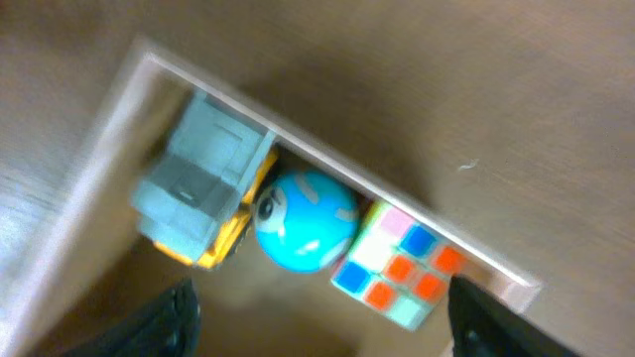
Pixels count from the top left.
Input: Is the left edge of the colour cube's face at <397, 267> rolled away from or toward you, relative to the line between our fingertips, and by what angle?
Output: 0 degrees.
